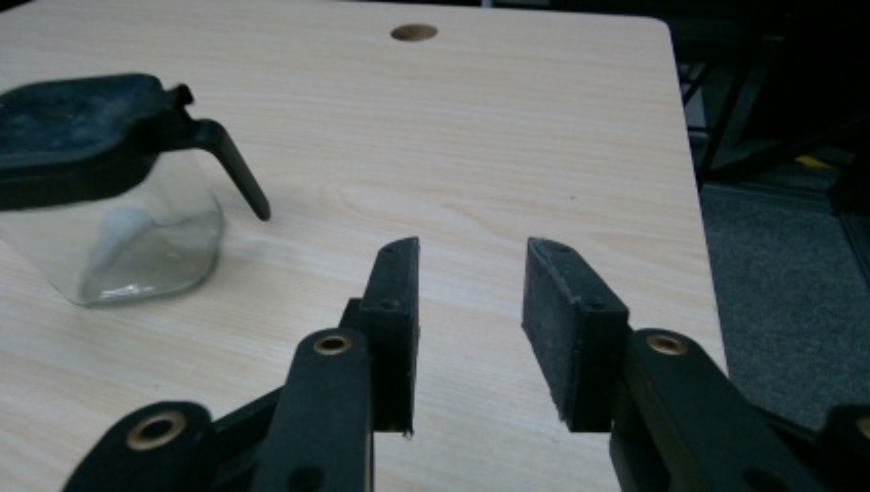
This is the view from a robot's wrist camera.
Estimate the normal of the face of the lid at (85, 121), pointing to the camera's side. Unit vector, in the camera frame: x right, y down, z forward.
x=0.05, y=-0.62, z=-0.78
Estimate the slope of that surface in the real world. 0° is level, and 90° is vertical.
8°
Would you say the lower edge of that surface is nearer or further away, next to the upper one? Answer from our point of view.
nearer
